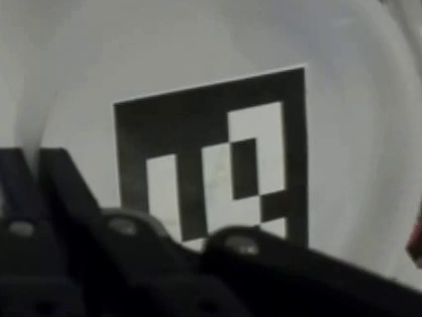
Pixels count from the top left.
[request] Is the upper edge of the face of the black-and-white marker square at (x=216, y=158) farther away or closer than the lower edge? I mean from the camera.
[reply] Closer
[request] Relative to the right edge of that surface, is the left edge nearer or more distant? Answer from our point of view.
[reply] Nearer
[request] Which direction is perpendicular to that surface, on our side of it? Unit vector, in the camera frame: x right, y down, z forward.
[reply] (0.49, 0.22, -0.84)
